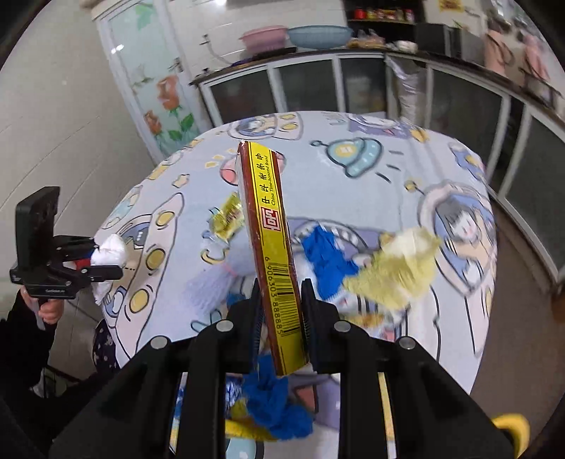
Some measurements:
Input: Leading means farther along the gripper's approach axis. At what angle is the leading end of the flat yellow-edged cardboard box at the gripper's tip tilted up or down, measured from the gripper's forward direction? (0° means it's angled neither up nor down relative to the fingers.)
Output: 63 deg up
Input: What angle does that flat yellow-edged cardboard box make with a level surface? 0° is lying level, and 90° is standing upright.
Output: 30 deg
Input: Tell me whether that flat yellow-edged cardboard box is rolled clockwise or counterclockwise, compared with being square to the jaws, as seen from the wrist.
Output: counterclockwise
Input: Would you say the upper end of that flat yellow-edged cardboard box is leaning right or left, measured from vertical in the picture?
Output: left
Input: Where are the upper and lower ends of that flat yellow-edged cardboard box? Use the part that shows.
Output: (256, 140) and (293, 373)
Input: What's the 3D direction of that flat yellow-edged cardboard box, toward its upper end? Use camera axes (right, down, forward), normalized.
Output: (-0.16, -0.97, 0.20)
